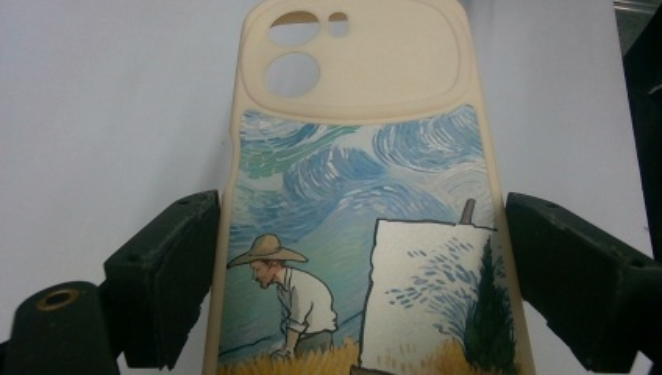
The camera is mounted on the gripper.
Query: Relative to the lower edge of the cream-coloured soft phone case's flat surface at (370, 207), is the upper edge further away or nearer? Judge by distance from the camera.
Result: Further away
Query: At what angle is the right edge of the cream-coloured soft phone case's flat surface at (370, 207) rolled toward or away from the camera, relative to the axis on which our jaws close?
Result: 1 deg toward
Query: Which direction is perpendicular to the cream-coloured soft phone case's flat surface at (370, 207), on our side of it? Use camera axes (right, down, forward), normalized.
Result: (-0.02, -0.38, -0.92)
